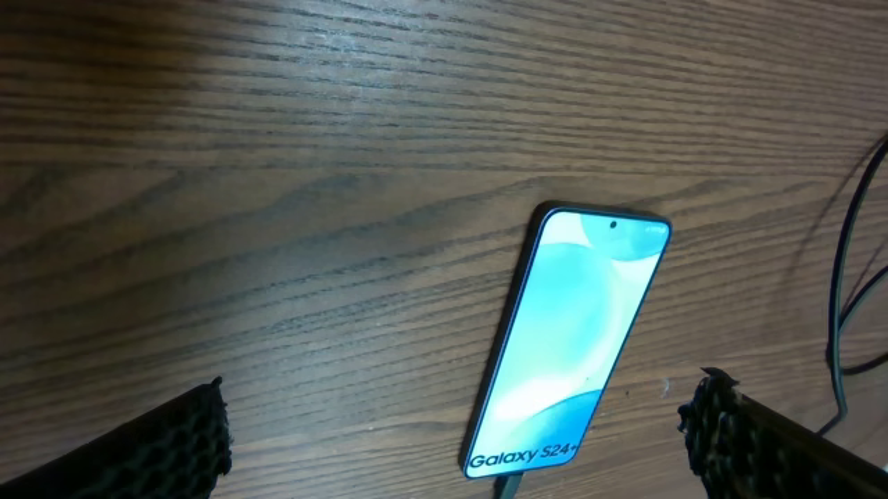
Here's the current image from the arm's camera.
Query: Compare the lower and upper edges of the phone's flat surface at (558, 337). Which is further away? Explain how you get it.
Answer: Normal (right, down, forward): x=0.30, y=0.41, z=-0.86
Result: the lower edge
